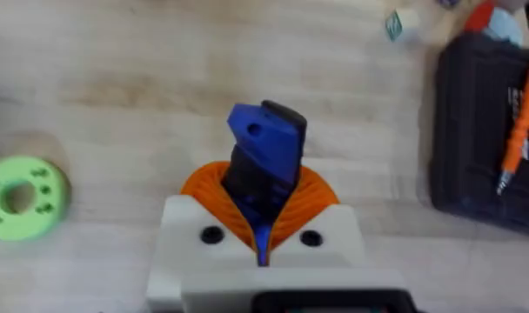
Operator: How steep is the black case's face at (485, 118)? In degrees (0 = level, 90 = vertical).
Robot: 3°
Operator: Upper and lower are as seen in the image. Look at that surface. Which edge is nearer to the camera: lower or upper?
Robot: lower
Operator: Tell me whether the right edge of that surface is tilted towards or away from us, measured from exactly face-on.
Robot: away
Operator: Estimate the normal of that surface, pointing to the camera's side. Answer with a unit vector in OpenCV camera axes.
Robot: x=0.12, y=-0.25, z=-0.96
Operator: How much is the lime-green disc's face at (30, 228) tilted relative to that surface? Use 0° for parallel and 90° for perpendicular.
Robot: 2°
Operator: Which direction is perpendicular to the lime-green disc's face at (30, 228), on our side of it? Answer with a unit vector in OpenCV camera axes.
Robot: x=0.15, y=-0.23, z=-0.96
